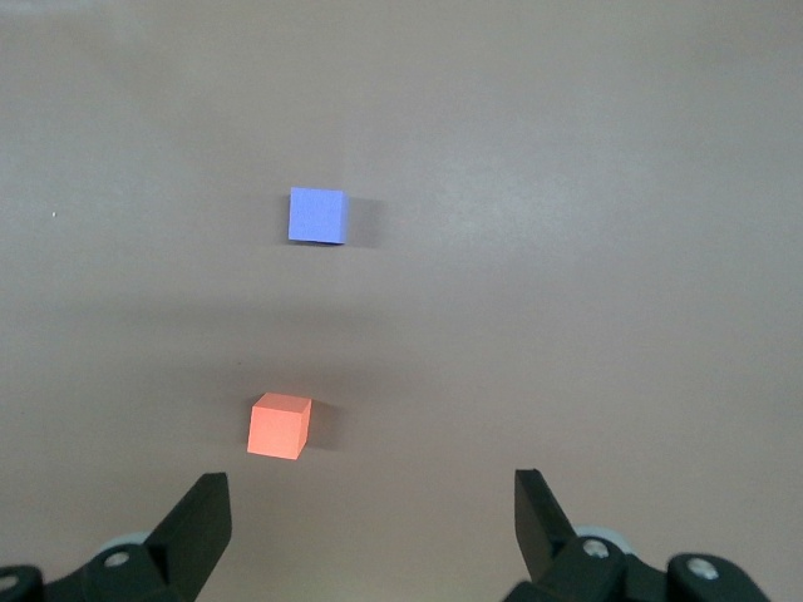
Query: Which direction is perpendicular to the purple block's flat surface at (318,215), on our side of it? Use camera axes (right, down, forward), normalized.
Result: (-0.02, 0.11, -0.99)
